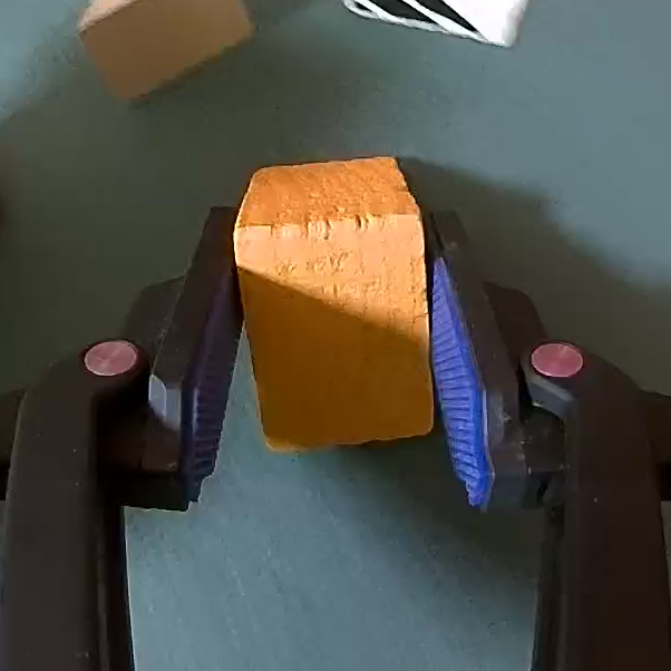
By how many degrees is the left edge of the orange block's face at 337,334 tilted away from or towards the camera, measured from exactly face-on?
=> 0 deg
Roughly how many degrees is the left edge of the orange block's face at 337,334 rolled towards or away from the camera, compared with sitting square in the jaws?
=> away by 1 deg
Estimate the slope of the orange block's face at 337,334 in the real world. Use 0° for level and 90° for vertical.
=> 45 deg
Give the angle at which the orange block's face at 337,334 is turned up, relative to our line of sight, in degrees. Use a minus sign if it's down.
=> -27
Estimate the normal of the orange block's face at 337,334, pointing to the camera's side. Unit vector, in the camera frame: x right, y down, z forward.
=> (-0.01, 0.45, -0.89)
